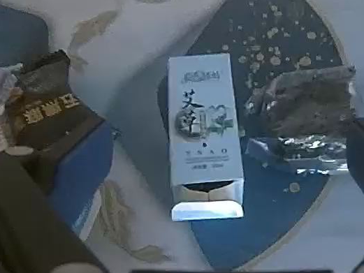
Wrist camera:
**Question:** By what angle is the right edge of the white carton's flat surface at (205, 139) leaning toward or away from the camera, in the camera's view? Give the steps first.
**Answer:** Normal (right, down, forward): [-0.12, -0.51, -0.85]
Result: 5° toward the camera

